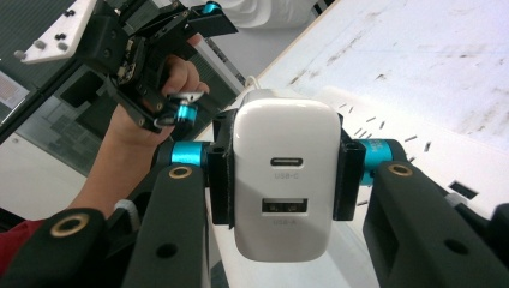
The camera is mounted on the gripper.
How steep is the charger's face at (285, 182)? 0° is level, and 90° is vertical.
72°

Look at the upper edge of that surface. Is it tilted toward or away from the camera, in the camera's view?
Toward the camera

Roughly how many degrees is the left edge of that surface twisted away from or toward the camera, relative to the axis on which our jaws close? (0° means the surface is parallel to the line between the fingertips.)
Away from the camera by 2°

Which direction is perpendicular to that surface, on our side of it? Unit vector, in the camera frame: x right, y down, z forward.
x=-0.02, y=0.23, z=-0.97

